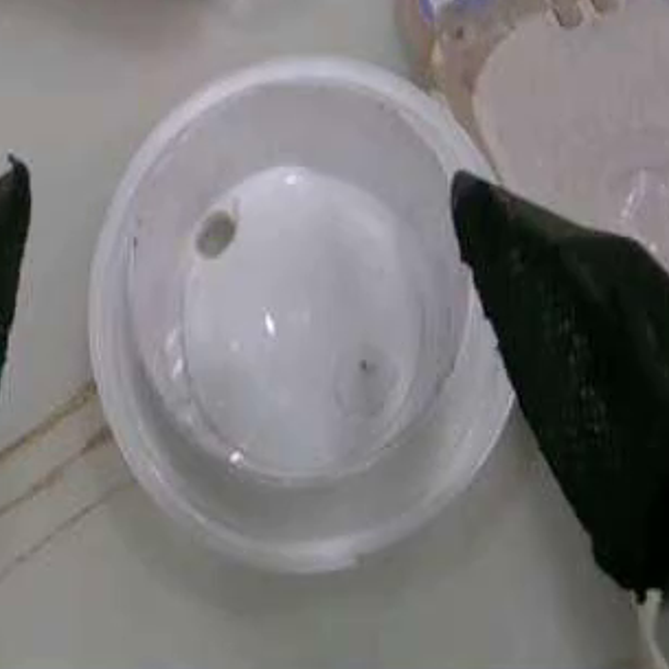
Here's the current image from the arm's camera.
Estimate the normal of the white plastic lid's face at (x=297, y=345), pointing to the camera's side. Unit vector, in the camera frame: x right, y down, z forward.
x=-0.03, y=-0.44, z=-0.90

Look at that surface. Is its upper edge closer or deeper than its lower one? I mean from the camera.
deeper

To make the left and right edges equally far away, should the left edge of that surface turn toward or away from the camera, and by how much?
turn it 5° toward the camera

